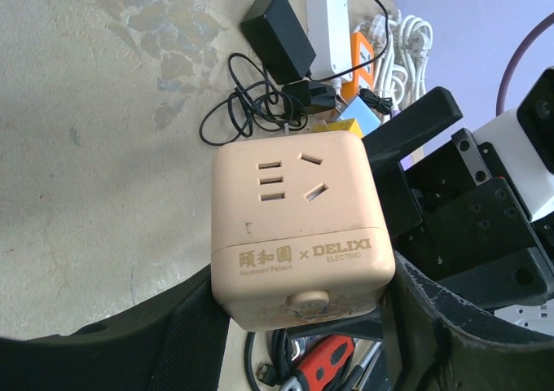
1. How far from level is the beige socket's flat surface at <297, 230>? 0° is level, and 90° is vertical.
56 degrees
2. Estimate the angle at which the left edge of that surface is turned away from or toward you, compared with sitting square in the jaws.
Toward by 2 degrees
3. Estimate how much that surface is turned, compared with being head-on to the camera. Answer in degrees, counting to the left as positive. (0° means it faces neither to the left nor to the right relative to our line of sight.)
2
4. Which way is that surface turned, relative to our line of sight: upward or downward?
Up
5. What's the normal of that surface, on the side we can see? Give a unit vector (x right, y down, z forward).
x=-0.09, y=-0.49, z=-0.87
